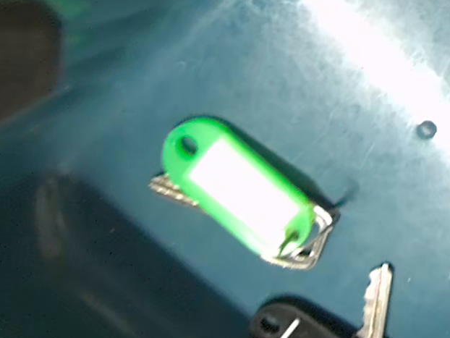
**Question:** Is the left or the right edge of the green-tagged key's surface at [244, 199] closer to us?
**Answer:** Right

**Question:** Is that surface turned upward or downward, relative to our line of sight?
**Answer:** Down

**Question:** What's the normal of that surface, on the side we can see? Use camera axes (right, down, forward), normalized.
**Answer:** [-0.49, 0.46, -0.74]

